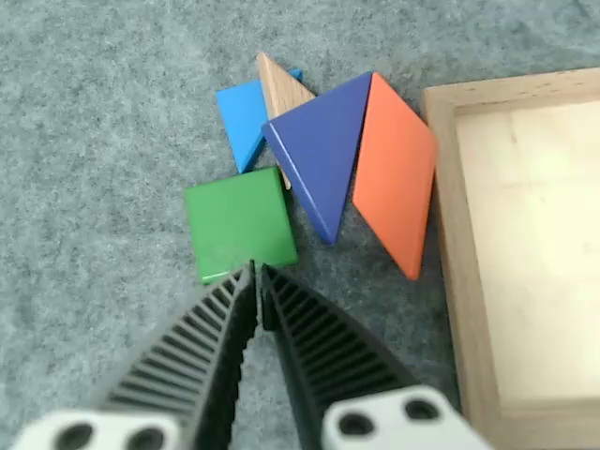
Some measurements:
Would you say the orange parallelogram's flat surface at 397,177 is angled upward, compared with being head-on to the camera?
Yep.
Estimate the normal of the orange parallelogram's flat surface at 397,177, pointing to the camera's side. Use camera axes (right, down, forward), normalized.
[-0.09, -0.20, -0.98]
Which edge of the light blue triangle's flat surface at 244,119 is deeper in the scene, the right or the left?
The left edge.
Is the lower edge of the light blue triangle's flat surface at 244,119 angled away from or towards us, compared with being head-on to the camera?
Towards us.
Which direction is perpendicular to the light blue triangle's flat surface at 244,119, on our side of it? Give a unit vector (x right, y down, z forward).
[-0.10, -0.17, -0.98]
